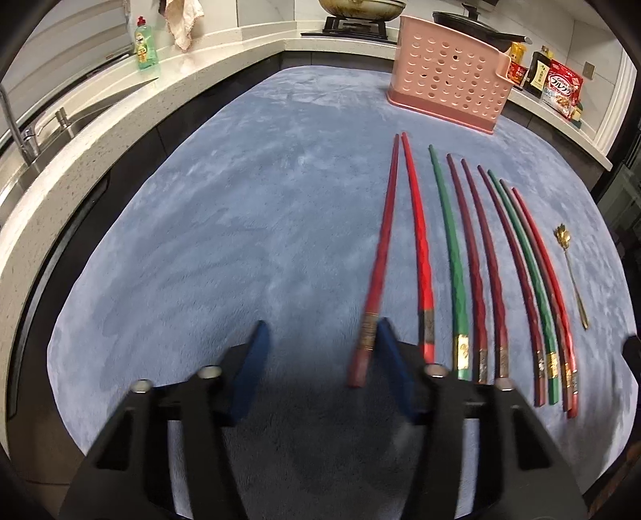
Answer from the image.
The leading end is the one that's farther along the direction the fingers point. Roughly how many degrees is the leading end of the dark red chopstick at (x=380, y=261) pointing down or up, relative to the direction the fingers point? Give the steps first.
Ends: upper (x=397, y=134); lower (x=353, y=387)
Axis, lower to upper (right, down, forward): [0.27, -0.81, 0.52]
Fingers: [-0.01, -0.27, 0.96]
Result: Up by 42 degrees.
